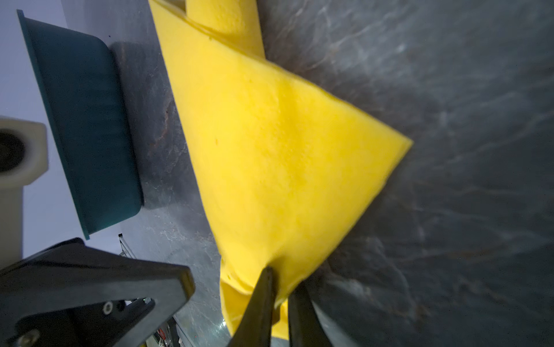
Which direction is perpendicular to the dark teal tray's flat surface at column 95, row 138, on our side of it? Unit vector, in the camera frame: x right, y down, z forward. x=0.86, y=0.17, z=-0.49
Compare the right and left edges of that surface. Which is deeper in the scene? right
